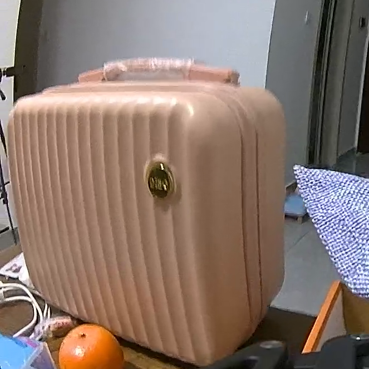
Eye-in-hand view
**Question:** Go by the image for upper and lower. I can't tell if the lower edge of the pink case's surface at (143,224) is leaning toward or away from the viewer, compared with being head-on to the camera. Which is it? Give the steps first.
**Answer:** Normal (right, down, forward): (-0.58, 0.25, -0.77)
Result: Away.

